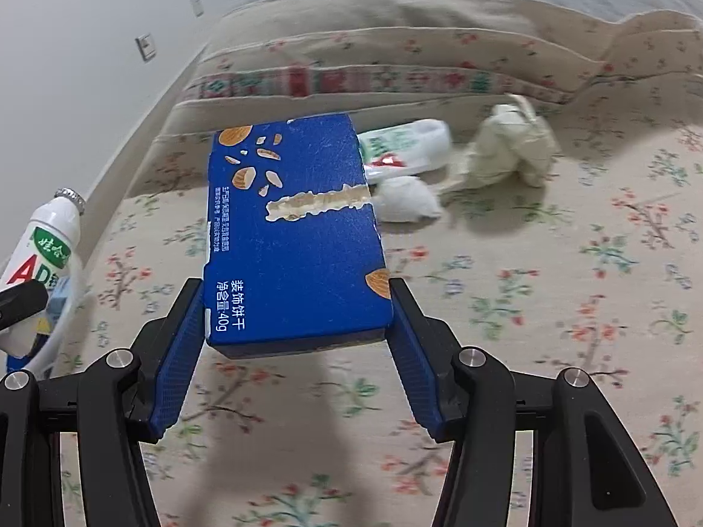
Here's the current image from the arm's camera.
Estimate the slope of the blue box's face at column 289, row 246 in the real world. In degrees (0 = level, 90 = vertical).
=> 15°.
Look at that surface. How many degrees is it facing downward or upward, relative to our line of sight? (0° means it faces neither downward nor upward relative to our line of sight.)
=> Upward by 30°.
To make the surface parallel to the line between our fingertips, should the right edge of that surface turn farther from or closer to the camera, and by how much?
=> Turn it farther from the camera by 4°.
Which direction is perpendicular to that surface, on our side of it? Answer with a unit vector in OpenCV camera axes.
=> x=0.06, y=-0.46, z=-0.89
